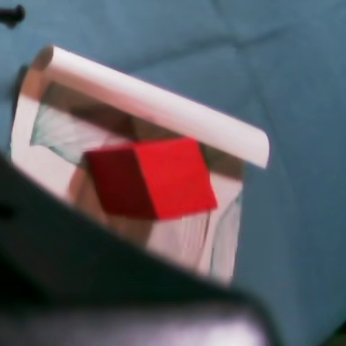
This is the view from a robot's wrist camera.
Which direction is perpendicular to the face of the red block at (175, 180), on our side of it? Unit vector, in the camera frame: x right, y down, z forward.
(0.65, -0.03, -0.76)
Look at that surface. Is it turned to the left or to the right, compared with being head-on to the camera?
To the right.
